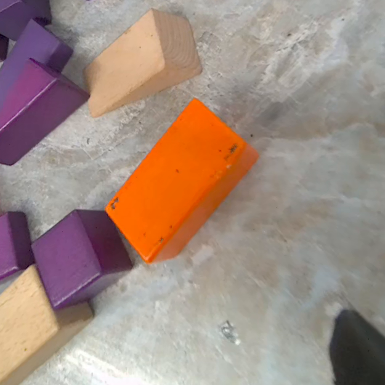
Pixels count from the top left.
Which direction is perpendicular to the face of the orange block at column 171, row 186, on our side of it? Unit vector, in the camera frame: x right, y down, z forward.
x=-0.28, y=-0.01, z=-0.96

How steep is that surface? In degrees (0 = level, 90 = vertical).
3 degrees.

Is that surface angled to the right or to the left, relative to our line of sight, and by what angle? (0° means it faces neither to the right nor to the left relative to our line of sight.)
19 degrees to the left.

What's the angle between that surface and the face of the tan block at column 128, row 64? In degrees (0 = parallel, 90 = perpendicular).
21 degrees.

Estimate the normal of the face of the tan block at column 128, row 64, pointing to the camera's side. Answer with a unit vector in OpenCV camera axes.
x=-0.60, y=0.08, z=-0.80

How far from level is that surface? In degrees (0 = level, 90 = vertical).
19 degrees.

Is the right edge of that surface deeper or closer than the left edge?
Closer.

